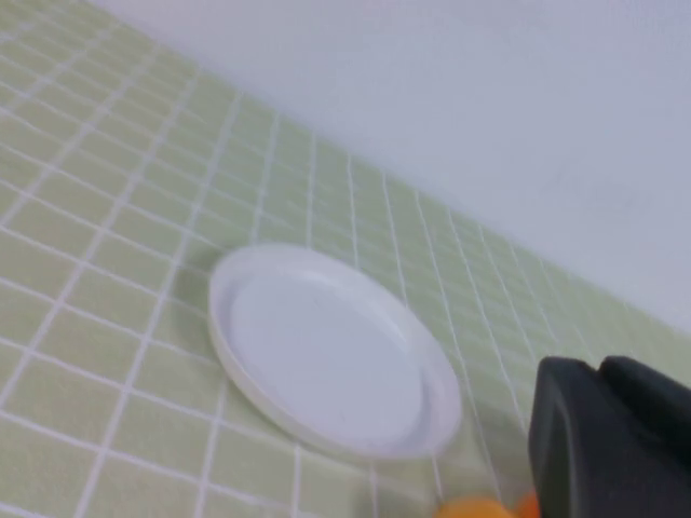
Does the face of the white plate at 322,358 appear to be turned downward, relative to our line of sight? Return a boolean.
false
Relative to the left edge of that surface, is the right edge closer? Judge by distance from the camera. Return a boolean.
false
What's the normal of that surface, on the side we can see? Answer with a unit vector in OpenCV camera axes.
x=0.51, y=-0.72, z=-0.46
